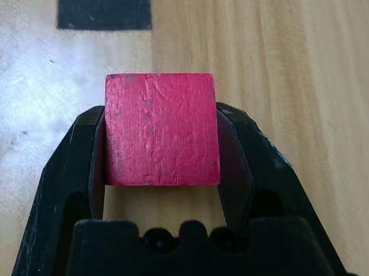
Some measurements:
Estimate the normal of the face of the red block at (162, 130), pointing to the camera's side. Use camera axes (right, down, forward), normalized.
x=0.13, y=-0.15, z=-0.98
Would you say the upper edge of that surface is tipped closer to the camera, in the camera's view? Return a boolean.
false
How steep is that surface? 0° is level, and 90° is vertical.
5°
